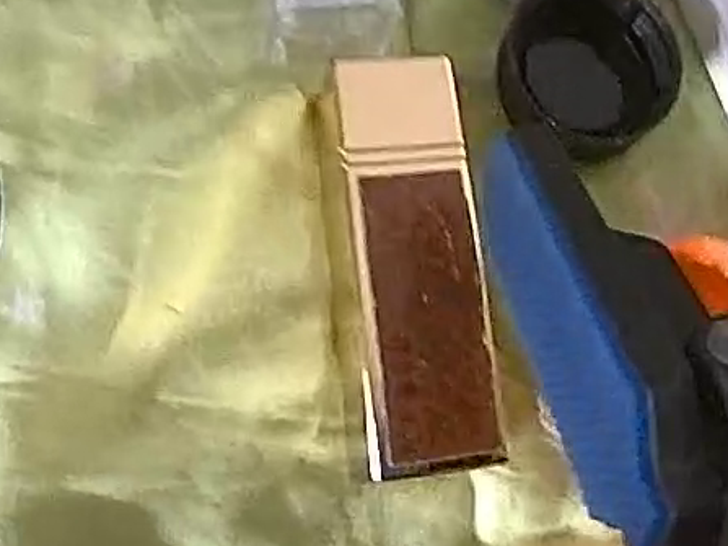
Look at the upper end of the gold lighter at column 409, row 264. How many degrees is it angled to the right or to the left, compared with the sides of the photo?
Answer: 8 degrees left
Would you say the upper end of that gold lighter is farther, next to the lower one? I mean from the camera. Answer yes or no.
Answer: yes
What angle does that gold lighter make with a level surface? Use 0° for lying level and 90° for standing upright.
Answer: 0 degrees
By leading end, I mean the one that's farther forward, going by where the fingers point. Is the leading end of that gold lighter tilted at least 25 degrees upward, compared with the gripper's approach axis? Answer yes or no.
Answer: yes
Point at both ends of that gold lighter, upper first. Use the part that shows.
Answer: column 379, row 54 and column 435, row 473
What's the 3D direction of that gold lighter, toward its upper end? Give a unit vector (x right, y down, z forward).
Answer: [-0.12, -0.97, 0.19]
